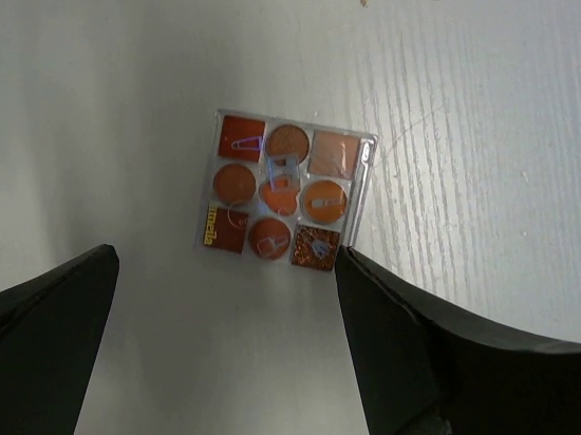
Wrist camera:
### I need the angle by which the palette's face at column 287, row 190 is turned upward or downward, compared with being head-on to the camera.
Downward by 5 degrees.

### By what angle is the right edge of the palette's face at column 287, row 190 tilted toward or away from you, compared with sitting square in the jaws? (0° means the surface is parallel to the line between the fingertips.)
Toward me by 9 degrees.

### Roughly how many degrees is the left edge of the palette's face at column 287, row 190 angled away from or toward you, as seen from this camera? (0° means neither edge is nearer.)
Away from me by 3 degrees.

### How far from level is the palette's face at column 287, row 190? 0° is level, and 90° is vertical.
1 degree.

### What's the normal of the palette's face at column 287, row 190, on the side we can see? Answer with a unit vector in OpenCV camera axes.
[-0.05, 0.14, -0.99]

